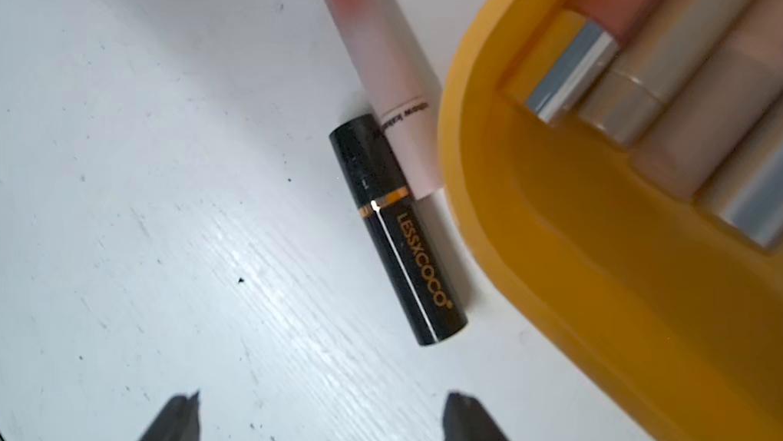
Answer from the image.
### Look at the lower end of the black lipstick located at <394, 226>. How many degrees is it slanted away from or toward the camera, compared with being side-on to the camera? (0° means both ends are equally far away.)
away by 4°

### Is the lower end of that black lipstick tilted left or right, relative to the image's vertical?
right

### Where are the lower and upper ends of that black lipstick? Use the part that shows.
<439, 343> and <353, 118>

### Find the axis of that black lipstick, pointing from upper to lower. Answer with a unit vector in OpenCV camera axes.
x=0.37, y=0.93, z=0.05

